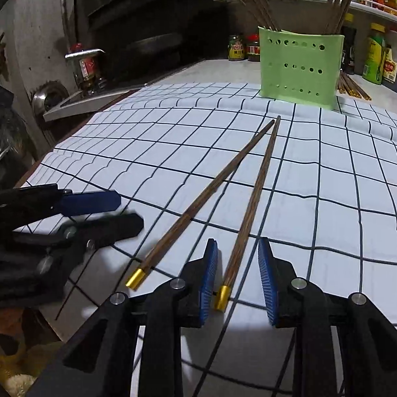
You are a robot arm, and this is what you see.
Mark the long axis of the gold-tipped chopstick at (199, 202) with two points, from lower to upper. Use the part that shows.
(129, 288) and (274, 120)
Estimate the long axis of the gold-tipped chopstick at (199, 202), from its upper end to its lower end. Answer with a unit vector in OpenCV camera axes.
(-0.58, 0.65, -0.48)
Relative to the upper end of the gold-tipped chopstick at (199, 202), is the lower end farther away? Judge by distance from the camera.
no
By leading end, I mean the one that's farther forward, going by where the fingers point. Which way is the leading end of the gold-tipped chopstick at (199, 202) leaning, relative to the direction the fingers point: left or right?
right
